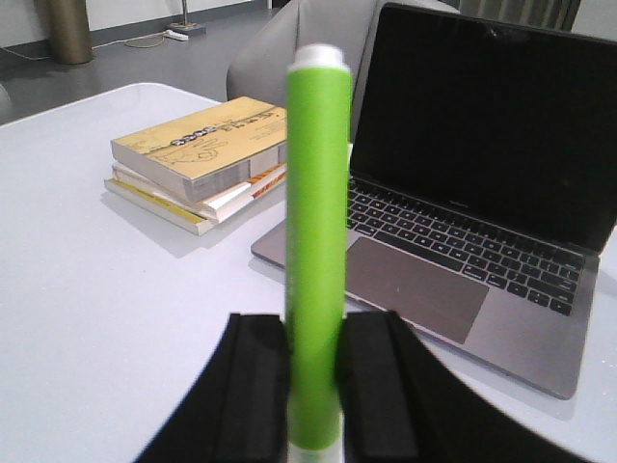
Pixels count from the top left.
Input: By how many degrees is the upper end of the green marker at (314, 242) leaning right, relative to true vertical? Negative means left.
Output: -3
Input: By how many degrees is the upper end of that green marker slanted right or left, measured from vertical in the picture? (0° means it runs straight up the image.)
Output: 0°
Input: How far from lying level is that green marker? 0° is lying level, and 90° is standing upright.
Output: 66°
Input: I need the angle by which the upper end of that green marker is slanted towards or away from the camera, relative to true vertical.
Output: away from the camera by 24°
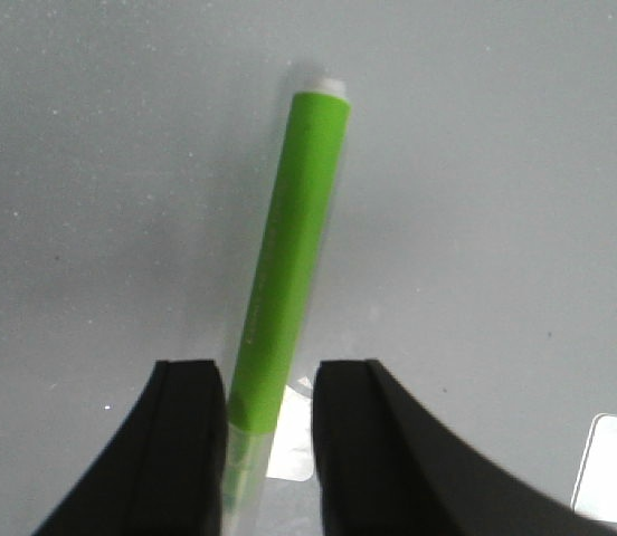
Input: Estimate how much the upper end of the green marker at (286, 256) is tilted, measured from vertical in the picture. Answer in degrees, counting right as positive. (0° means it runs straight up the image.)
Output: 12
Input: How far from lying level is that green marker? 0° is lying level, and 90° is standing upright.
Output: 2°
